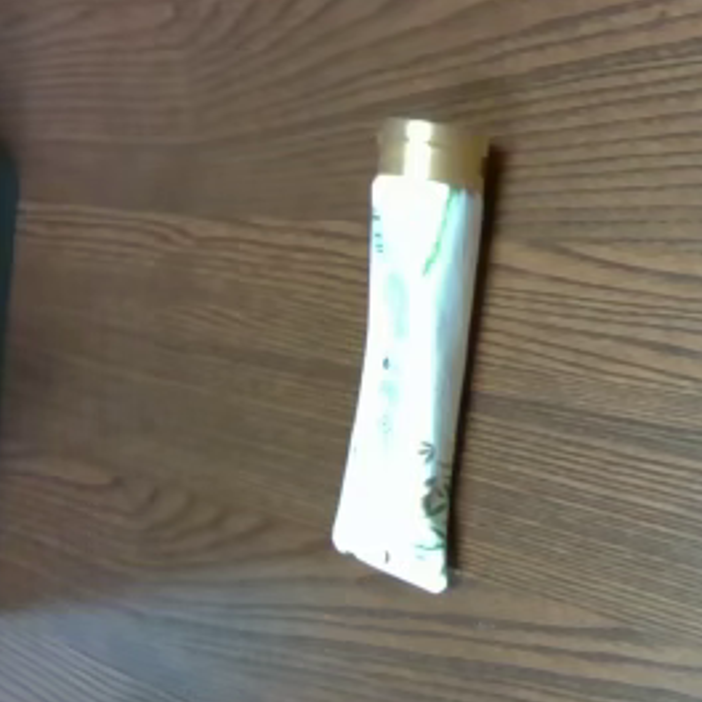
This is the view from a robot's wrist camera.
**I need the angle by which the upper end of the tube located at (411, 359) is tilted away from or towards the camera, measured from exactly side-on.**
12 deg towards the camera

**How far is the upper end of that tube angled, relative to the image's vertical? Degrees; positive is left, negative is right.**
-7

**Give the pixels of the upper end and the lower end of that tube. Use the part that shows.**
(440, 124) and (383, 588)

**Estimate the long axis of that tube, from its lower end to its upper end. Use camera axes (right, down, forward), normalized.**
[0.11, -0.97, -0.19]

